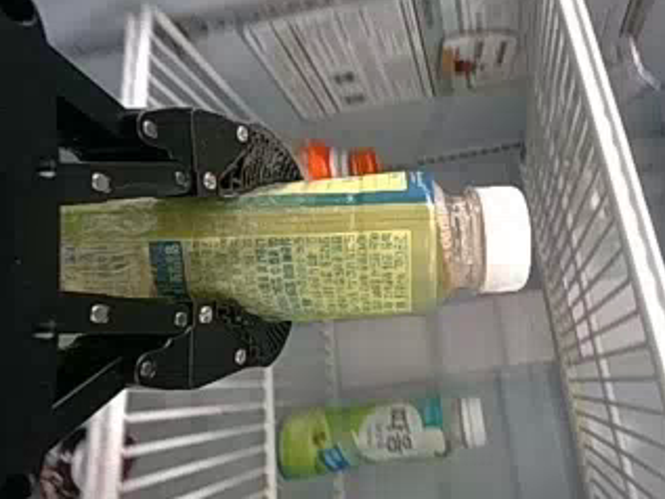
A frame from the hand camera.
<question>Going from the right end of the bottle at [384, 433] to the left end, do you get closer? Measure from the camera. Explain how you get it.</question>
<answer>Ends: left [277, 450]; right [483, 417]
Axis, right to left (right, down, forward): [-0.95, 0.18, 0.27]
Result: No</answer>
